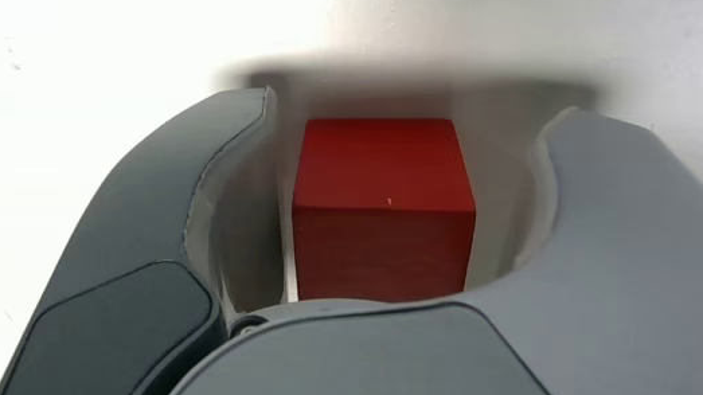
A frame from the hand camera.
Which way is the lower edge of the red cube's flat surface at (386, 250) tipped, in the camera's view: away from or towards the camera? away from the camera
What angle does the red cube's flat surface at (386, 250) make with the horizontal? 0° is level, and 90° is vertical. 5 degrees
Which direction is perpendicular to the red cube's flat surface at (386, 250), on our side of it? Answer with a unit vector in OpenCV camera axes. x=-0.04, y=0.56, z=-0.83
